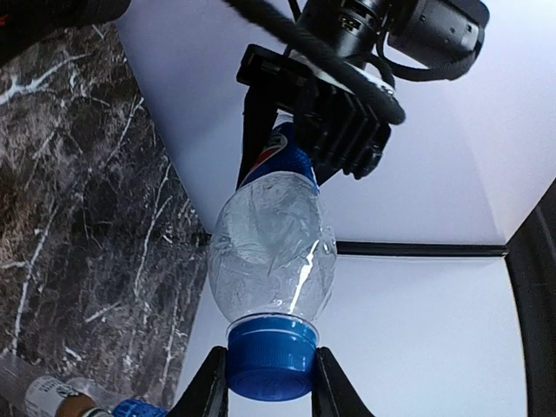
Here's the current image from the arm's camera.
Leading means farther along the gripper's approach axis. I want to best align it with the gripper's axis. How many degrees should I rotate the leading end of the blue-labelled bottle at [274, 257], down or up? Turn it down by 20 deg.
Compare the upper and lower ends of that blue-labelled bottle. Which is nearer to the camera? Lower.
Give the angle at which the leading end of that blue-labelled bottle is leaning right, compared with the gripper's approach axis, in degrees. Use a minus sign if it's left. 4
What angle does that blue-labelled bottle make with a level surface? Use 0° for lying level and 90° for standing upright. 5 deg.
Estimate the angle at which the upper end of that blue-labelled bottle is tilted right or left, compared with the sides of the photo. Right by 4 deg.
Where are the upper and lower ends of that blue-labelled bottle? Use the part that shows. [284, 114] and [262, 400]
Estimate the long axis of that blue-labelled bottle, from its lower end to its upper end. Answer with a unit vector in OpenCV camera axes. [0.05, -0.71, 0.70]
